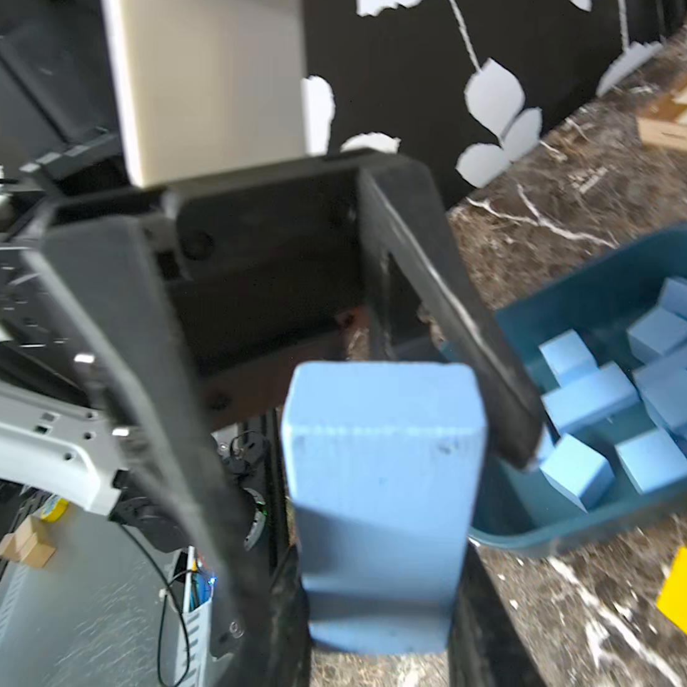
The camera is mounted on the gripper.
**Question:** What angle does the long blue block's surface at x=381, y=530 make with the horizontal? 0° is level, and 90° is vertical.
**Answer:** 78 deg.

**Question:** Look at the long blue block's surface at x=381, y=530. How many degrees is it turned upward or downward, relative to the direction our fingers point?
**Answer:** Down by 4 deg.

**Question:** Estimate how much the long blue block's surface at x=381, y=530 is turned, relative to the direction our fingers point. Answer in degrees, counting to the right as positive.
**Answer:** 0

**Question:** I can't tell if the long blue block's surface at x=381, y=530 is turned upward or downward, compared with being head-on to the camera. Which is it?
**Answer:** Down.

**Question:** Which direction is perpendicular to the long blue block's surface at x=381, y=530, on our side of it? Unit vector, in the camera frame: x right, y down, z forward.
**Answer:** x=-0.07, y=0.54, z=-0.84

